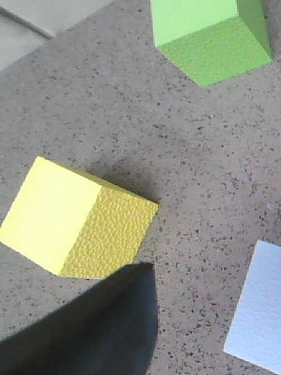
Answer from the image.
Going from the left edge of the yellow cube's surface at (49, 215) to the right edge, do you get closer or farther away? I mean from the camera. closer
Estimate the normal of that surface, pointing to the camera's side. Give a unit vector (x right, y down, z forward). [-0.59, -0.24, -0.77]
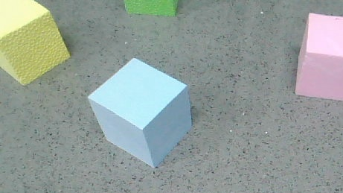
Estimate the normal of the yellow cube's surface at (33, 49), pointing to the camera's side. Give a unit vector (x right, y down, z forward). [0.69, 0.48, -0.54]
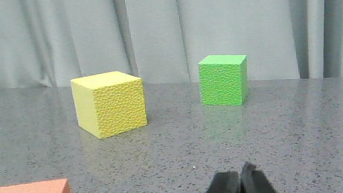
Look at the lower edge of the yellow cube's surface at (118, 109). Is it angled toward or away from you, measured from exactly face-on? away
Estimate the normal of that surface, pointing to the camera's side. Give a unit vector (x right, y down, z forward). [0.55, 0.19, -0.81]
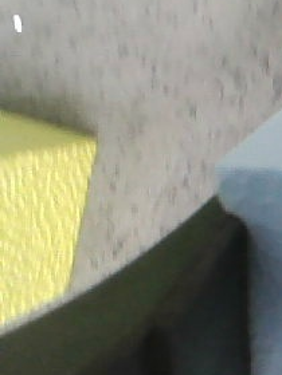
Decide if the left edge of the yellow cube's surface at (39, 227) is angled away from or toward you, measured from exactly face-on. toward
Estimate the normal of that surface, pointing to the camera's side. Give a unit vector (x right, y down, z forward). [0.82, 0.31, -0.48]
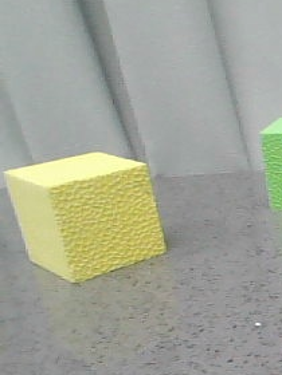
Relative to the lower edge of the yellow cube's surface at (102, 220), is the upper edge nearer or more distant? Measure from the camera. nearer
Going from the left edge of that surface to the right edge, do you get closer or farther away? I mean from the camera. farther away
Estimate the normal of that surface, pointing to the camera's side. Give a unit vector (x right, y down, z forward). [0.46, 0.14, -0.87]
